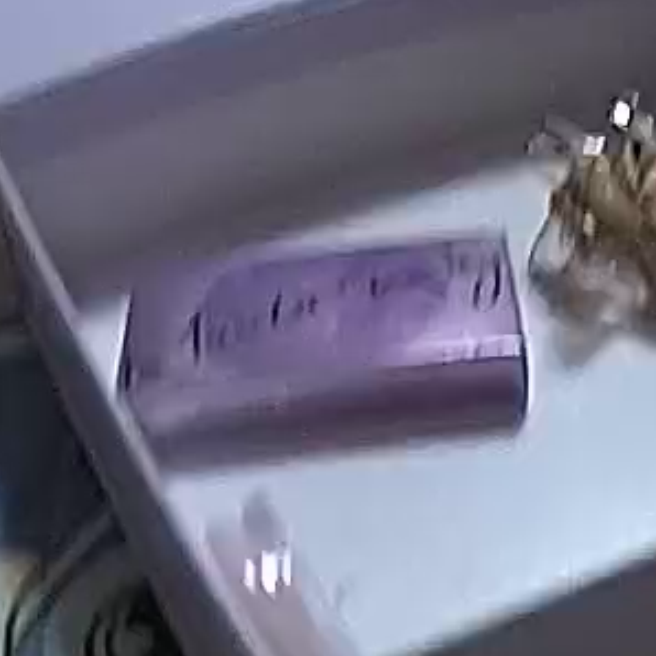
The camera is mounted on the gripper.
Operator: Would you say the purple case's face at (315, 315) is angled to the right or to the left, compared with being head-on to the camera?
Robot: Left
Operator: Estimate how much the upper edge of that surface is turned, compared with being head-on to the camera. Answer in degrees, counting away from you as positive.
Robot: 52
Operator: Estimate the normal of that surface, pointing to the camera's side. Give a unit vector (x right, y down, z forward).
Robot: (-0.13, -0.77, -0.62)
